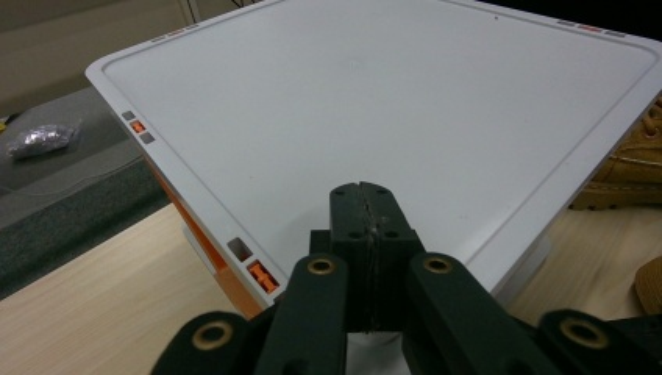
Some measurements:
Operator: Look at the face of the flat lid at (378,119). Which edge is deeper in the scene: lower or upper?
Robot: Upper.
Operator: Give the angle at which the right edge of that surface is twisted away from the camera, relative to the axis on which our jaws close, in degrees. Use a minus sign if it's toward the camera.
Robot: -4
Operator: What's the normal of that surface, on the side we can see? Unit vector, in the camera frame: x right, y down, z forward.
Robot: (-0.07, -0.69, -0.72)
